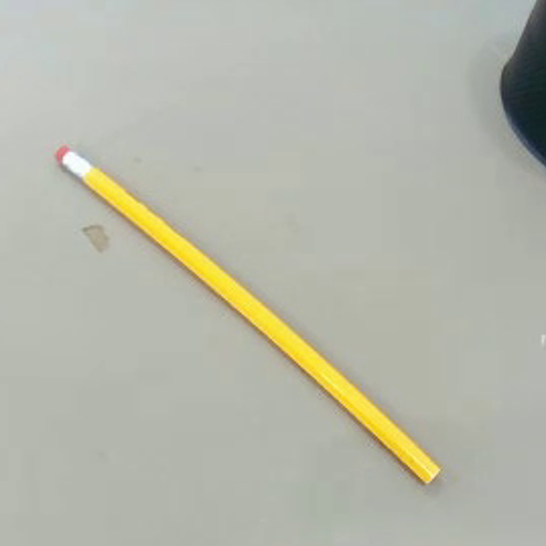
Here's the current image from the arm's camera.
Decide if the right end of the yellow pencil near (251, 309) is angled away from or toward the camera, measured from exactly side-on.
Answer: Toward the camera
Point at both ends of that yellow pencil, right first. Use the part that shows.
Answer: (433, 479) and (57, 150)
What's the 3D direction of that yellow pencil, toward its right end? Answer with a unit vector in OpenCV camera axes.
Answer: [0.73, 0.63, -0.26]
